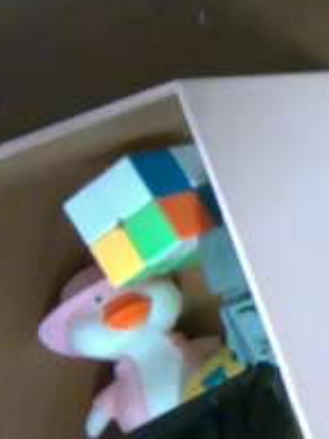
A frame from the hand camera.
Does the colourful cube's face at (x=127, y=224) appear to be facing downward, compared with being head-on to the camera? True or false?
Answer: true
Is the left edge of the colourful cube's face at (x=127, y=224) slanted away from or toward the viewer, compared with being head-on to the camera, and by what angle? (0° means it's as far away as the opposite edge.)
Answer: away by 45°
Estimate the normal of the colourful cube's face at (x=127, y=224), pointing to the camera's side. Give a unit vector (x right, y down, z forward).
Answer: [-0.67, 0.18, -0.72]
